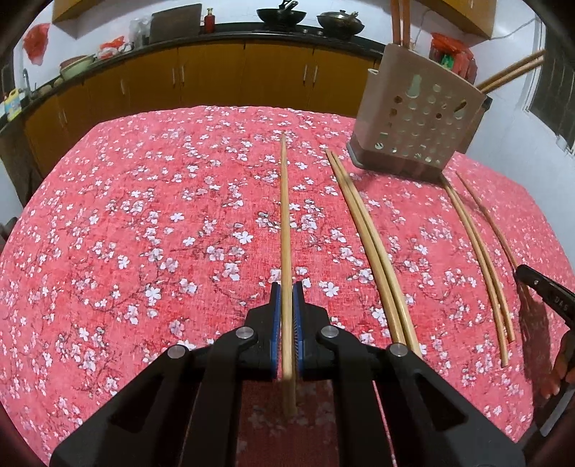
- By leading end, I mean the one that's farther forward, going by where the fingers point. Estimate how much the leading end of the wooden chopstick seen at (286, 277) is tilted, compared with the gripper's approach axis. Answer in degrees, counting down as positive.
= -32
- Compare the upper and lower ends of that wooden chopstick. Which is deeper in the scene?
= Upper.
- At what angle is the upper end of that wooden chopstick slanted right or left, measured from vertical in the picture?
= Left by 1 degree.
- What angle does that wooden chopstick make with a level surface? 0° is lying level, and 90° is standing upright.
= 5 degrees.
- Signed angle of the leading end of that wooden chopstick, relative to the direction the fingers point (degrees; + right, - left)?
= -1
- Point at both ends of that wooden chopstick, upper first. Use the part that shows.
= (283, 134) and (290, 417)
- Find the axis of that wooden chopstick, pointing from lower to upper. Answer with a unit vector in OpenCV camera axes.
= x=-0.02, y=-0.73, z=0.68
